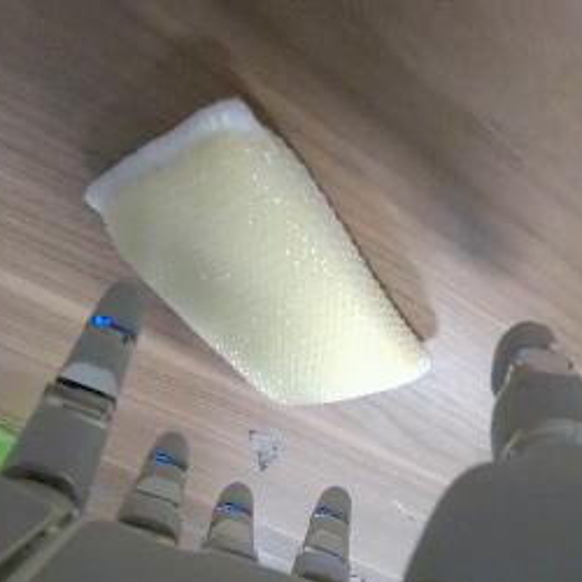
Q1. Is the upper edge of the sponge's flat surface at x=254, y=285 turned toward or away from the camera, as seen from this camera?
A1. Toward

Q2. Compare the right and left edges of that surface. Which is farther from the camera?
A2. Left

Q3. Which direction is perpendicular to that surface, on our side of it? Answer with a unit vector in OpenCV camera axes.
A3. (-0.26, 0.66, -0.70)

